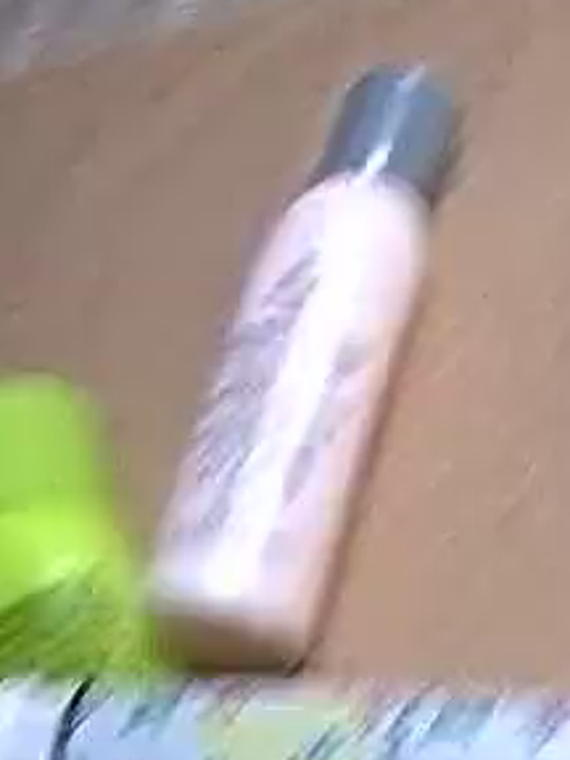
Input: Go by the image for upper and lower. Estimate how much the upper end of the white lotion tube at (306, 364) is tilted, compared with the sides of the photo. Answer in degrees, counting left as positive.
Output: -19
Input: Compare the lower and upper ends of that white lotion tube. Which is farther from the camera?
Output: Upper.
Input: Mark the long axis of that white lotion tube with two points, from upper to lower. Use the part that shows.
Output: (421, 69) and (215, 667)
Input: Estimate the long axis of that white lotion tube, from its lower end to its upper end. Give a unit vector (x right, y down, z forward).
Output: x=0.27, y=-0.85, z=0.46
